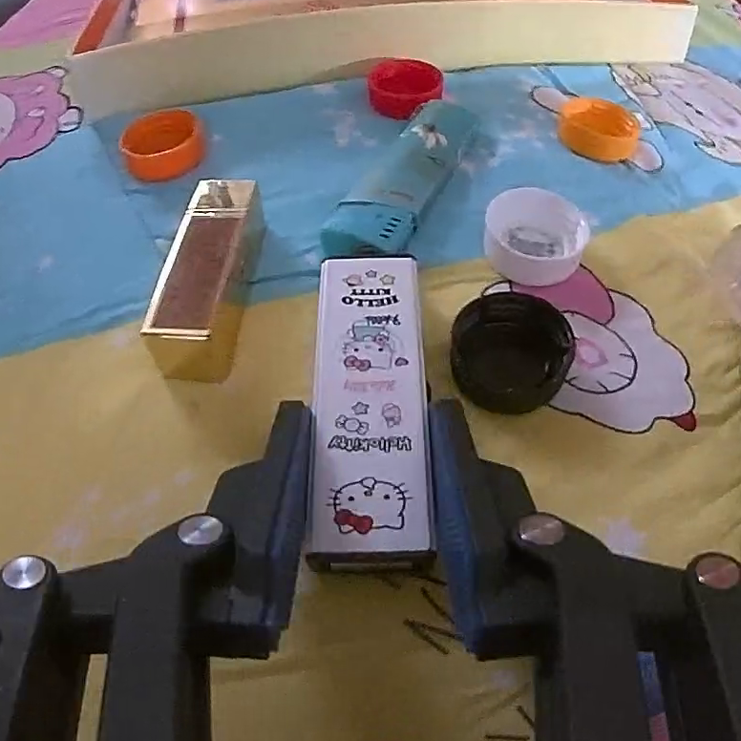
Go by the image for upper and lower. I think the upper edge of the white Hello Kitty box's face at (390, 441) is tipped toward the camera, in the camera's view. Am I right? No.
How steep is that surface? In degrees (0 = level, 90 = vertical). 2 degrees.
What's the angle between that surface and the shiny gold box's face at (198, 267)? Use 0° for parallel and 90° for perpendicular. 3 degrees.
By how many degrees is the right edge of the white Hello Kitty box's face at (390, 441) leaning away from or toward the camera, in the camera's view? 0 degrees.
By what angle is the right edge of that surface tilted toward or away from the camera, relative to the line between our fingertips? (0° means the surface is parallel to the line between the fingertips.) Toward by 2 degrees.
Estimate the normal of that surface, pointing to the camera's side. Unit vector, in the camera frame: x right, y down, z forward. x=-0.03, y=-0.53, z=-0.85
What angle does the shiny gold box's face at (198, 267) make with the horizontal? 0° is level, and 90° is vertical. 2 degrees.
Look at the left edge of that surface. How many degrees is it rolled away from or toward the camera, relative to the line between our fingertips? 0 degrees.
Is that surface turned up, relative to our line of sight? Yes.
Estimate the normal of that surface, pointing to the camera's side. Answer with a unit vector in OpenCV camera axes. x=0.02, y=-0.56, z=-0.83
